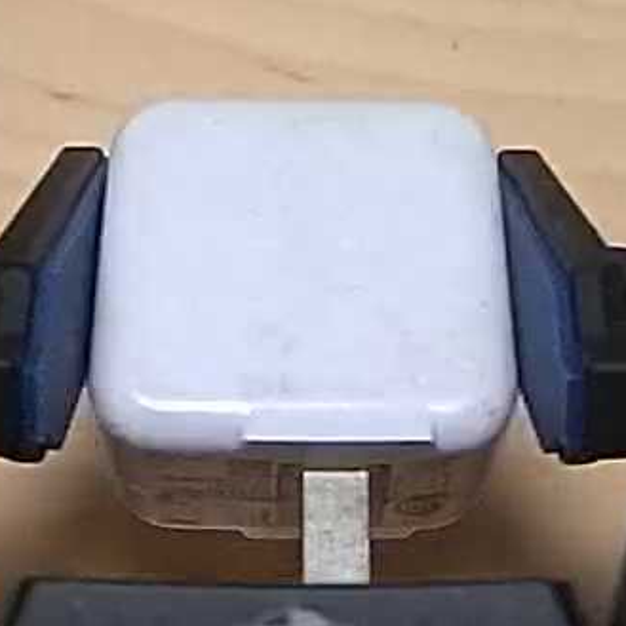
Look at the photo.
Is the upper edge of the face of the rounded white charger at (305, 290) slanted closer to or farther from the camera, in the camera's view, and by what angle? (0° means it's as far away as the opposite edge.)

farther from the camera by 35 deg

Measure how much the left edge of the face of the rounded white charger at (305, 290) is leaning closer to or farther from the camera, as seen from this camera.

closer to the camera by 2 deg

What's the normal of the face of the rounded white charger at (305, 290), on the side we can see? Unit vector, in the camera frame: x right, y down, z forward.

[0.03, -0.56, -0.83]

